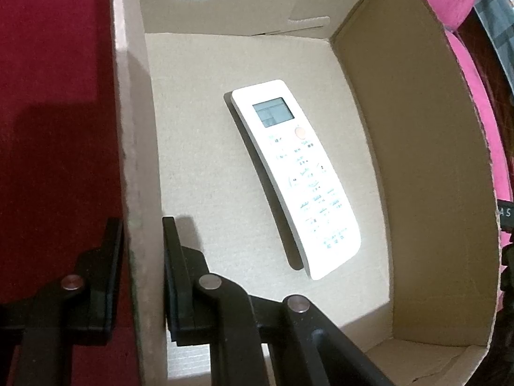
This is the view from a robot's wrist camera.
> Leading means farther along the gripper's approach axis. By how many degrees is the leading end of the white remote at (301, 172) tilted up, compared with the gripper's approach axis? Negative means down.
50
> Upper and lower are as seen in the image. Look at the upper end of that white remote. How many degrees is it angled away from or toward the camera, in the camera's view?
away by 9 degrees
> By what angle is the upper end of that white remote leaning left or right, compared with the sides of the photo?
left by 23 degrees
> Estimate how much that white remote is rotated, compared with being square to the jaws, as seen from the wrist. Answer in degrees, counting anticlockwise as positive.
19
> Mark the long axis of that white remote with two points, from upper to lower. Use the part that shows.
(254, 78) and (336, 271)
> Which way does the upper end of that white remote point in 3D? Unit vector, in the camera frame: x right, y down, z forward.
x=-0.37, y=-0.92, z=0.14
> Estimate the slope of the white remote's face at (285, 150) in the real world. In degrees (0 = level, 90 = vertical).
3 degrees
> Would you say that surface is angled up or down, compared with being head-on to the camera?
up
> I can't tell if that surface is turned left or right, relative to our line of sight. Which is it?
right
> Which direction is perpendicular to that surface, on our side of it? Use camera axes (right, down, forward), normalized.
x=0.34, y=-0.28, z=-0.90
